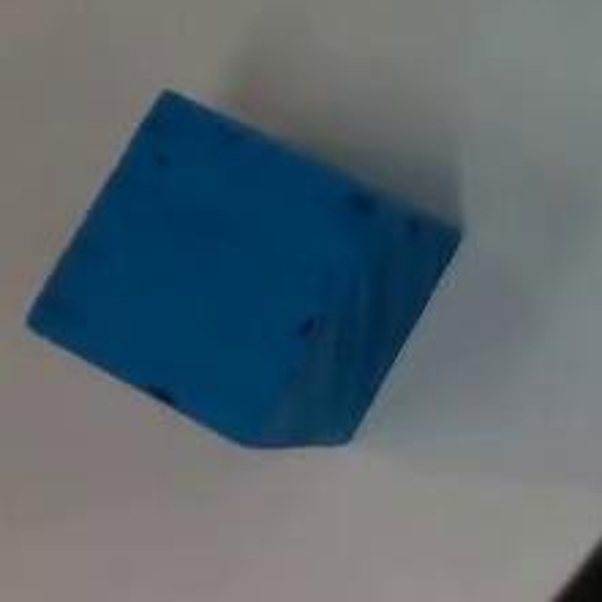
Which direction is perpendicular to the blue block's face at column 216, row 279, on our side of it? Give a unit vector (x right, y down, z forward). (-0.36, -0.09, -0.93)
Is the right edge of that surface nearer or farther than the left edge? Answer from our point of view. nearer
